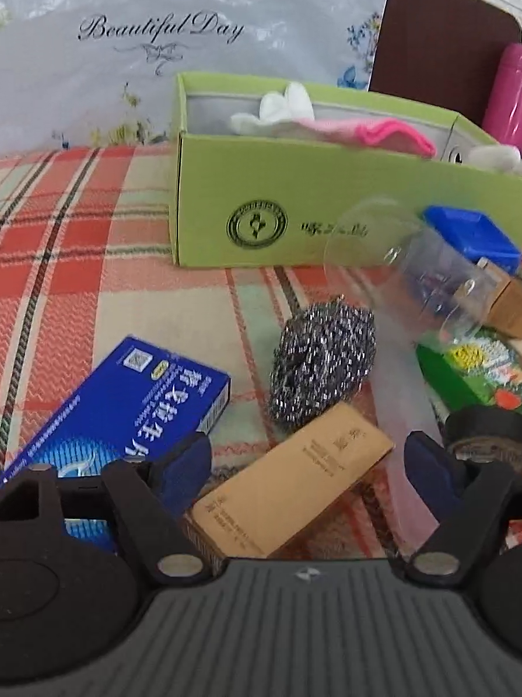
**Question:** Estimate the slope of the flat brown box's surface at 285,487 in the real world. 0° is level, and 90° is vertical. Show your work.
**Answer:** Normal (right, down, forward): [0.13, -0.69, -0.71]
Up: [0.11, -0.69, -0.72]
Result: 1°

